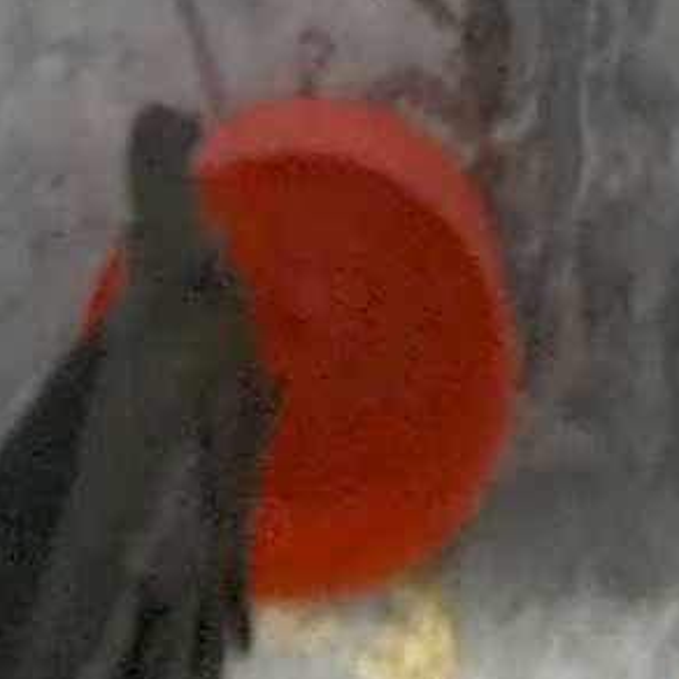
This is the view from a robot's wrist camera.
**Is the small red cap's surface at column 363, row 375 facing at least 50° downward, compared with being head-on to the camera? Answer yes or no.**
no

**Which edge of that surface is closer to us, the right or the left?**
right

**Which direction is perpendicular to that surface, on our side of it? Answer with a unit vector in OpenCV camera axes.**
(-0.16, 0.47, -0.87)

